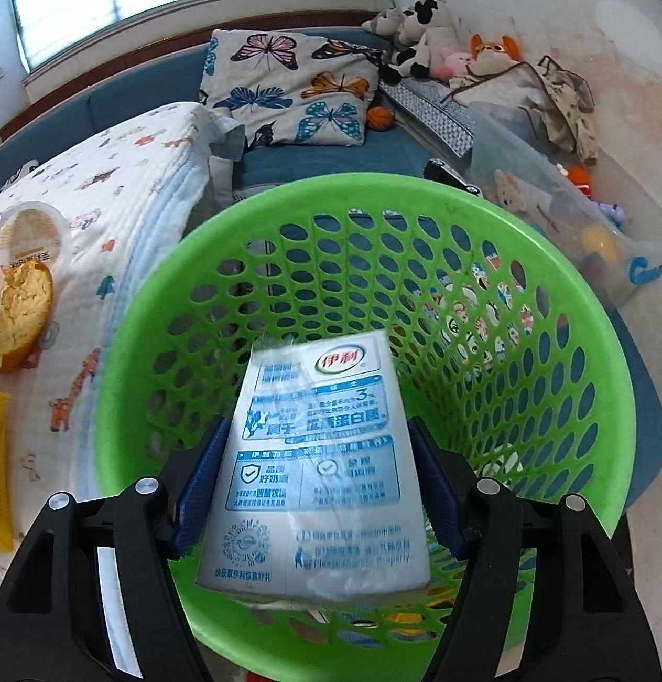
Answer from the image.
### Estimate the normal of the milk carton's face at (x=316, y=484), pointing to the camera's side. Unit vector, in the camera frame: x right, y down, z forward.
[-0.16, -0.74, -0.65]

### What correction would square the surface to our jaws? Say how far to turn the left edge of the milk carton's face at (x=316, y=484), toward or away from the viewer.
Turn it toward the viewer by 11°.

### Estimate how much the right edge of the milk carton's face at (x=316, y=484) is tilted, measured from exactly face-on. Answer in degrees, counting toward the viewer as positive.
12

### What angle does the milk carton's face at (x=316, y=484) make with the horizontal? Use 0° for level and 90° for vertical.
20°.

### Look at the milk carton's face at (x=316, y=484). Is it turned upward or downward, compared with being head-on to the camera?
Up.

